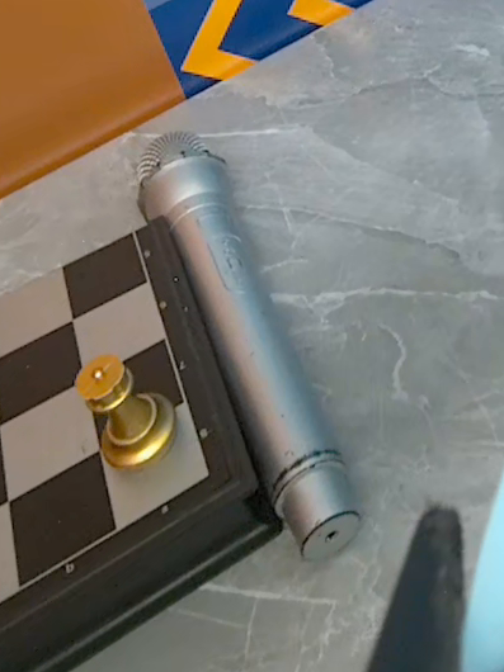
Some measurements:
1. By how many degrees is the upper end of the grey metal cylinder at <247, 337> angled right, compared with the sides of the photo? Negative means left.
-22
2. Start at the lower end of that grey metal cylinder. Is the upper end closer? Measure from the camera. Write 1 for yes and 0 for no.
0
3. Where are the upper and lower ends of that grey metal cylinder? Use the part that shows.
<167, 134> and <333, 554>
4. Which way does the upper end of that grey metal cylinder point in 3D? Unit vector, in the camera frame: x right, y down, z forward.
x=-0.34, y=-0.74, z=0.58
